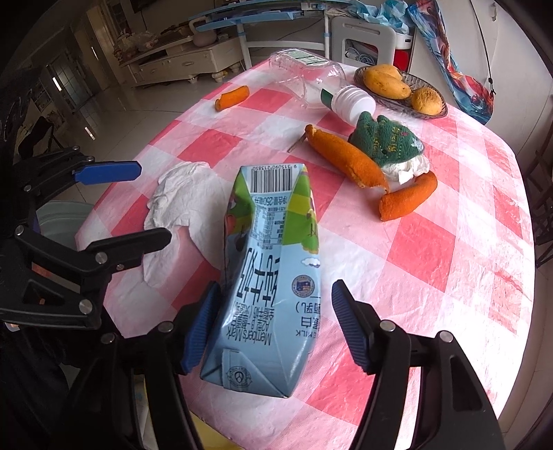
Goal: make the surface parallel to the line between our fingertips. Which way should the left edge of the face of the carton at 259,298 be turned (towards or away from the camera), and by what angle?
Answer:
Turn it towards the camera by 1°
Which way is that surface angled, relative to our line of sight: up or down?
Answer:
Up
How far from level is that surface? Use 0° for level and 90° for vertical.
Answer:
6°
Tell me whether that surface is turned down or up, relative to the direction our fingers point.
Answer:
Up
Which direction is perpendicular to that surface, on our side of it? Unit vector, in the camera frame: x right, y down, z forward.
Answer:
(-0.01, -0.54, -0.84)
